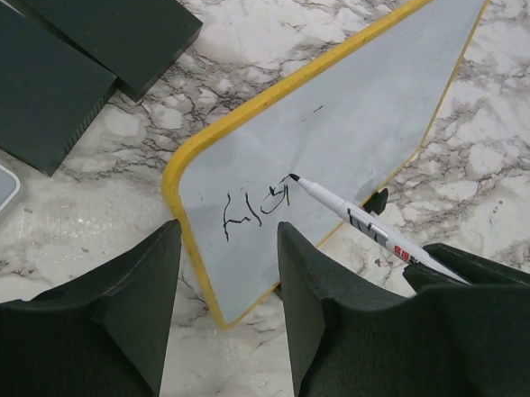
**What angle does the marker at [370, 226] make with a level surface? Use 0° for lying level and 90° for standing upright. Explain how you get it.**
Ends: right [466, 287]; left [289, 174]
Axis, left to right (right, down, forward): (0.76, 0.53, -0.38)
Up: (0.39, -0.16, -0.90)
Result: 34°.

